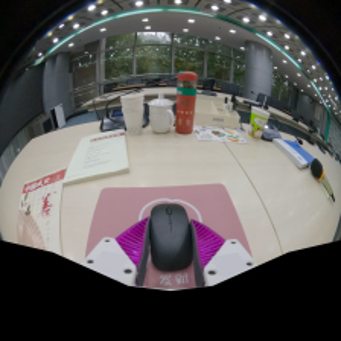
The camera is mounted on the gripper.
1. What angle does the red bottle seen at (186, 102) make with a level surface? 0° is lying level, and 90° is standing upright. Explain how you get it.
Ends: upper (187, 71); lower (184, 133)
Axis, lower to upper (right, down, forward): (0.02, -0.80, -0.59)
Up: (0.02, -0.77, -0.64)
Result: 87°
